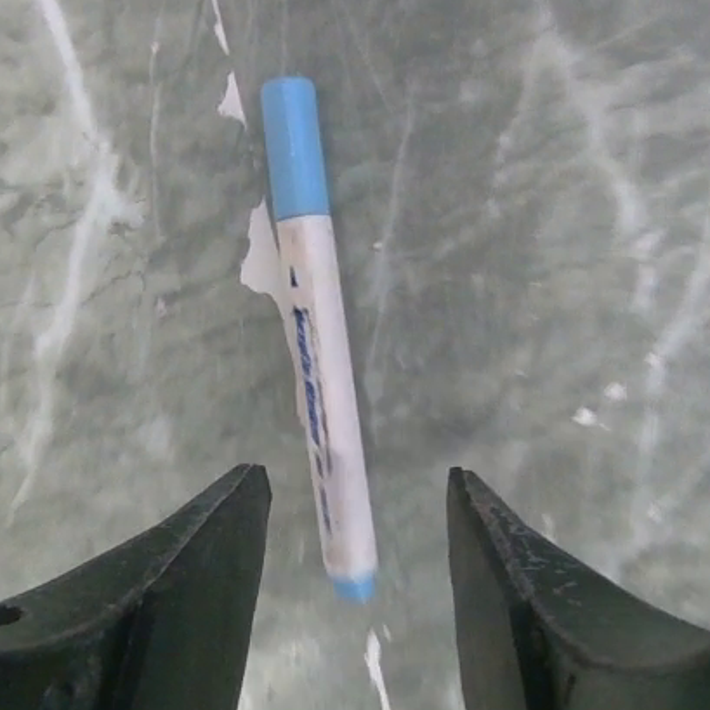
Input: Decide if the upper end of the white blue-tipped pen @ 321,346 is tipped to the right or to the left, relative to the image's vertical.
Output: to the left
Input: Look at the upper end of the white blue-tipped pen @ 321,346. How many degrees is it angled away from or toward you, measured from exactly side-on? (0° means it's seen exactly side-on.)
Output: toward me by 6°
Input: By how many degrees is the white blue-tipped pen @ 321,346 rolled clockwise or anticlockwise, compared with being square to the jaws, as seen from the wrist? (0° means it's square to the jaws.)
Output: anticlockwise by 11°
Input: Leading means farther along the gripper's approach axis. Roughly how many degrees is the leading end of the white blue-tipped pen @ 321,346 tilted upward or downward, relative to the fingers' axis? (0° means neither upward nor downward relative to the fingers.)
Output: upward by 49°
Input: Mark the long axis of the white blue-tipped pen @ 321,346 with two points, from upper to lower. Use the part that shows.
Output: 282,77 and 359,602
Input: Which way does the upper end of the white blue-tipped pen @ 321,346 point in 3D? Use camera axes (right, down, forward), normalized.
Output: [-0.14, -0.98, -0.11]
